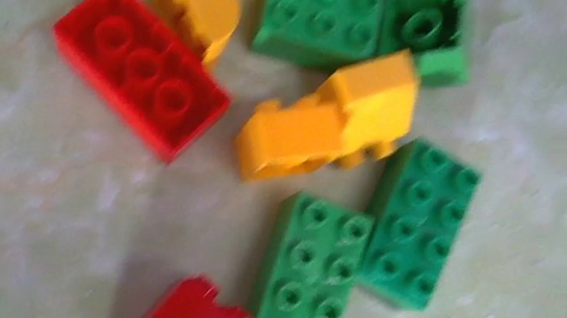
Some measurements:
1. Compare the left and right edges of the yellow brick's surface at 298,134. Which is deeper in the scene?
right
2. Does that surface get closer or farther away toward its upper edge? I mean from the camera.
farther away
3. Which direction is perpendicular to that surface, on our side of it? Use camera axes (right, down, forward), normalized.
(0.33, -0.27, -0.91)
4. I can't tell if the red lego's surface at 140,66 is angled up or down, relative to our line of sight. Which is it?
up
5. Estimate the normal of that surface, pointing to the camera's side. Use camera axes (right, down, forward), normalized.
(0.33, -0.21, -0.92)
